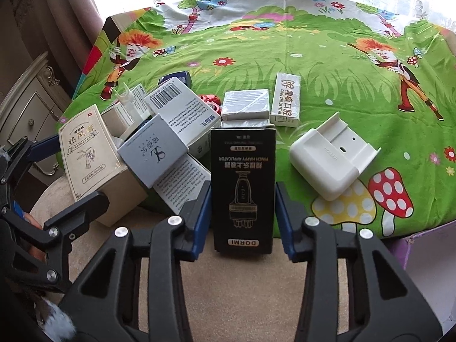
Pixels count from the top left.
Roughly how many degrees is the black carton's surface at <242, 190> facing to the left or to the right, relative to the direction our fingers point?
7° to the left.

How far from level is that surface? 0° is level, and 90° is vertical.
35°.

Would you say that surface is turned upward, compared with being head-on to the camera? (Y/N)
N

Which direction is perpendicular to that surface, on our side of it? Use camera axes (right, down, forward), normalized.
x=-0.20, y=0.14, z=-0.97

